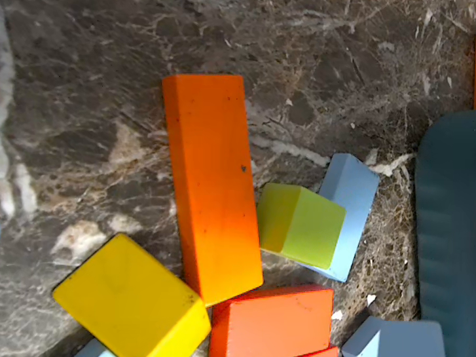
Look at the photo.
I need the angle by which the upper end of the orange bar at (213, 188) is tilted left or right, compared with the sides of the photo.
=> 7° left
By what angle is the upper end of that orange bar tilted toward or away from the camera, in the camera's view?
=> 7° toward the camera
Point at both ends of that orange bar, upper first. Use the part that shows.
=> (199, 74) and (227, 301)
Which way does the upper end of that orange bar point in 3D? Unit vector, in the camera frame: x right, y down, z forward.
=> (-0.12, -0.99, -0.10)
